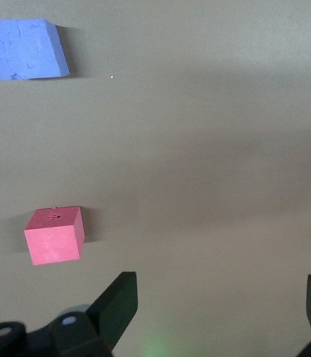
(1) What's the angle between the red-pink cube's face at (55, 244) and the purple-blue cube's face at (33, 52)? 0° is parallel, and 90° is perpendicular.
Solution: 1°
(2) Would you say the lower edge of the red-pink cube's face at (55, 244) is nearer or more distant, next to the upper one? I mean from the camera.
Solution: more distant
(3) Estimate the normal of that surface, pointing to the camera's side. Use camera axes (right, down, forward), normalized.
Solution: [0.08, 0.37, -0.93]
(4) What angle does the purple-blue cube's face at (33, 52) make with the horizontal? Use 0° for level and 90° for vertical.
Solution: 2°
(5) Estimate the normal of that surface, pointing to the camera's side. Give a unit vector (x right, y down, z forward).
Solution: [0.05, 0.37, -0.93]
